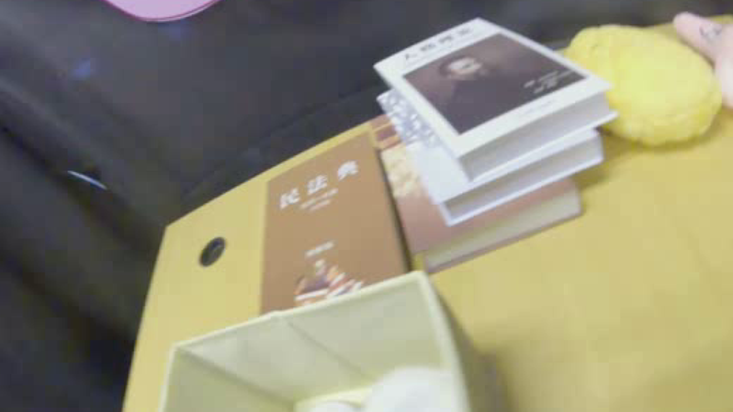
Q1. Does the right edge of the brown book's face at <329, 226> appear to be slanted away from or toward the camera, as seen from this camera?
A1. toward

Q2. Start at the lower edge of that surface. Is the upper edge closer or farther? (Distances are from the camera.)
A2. farther

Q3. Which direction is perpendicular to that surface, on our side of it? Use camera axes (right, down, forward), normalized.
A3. (-0.51, -0.61, -0.61)

